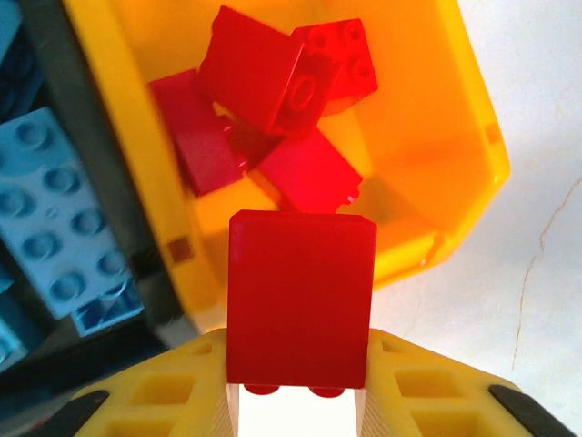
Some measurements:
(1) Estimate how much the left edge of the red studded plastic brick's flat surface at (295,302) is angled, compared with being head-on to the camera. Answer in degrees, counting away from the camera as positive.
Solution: -2
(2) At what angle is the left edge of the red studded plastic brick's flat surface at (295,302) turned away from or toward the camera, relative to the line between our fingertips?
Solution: 2 degrees toward
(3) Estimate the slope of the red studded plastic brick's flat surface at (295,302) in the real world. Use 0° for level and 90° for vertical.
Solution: 16 degrees
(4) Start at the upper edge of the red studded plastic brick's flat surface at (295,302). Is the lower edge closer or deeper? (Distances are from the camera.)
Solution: deeper
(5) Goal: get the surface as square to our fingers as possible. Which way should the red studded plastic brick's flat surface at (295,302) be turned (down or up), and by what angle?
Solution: turn it 20 degrees down
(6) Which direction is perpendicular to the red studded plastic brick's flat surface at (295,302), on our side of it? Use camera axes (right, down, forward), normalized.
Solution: x=0.02, y=0.11, z=-0.99
